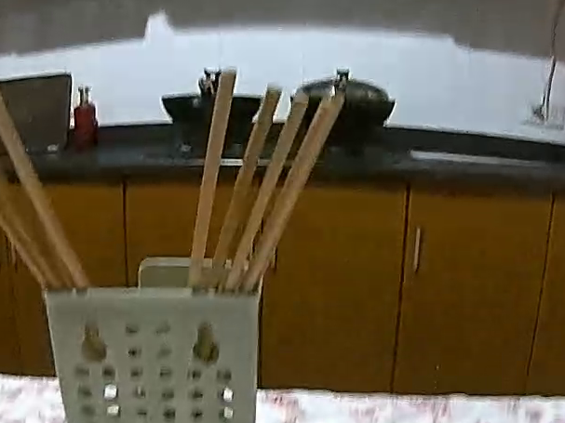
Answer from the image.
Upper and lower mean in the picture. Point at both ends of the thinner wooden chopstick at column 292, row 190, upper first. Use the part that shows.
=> column 338, row 90 and column 247, row 290
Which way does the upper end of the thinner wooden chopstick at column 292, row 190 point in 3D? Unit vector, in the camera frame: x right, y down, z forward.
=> (0.35, -0.80, -0.49)
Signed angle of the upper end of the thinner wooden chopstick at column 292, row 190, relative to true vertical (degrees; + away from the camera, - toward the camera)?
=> -22
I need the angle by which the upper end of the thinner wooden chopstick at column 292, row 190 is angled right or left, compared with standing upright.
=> 21° right.
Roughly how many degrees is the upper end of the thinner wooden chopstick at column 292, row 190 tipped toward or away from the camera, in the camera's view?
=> 28° toward.
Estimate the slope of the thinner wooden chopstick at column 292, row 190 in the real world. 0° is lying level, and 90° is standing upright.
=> 61°.
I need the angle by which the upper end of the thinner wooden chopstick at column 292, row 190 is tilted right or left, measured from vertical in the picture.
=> 24° right.
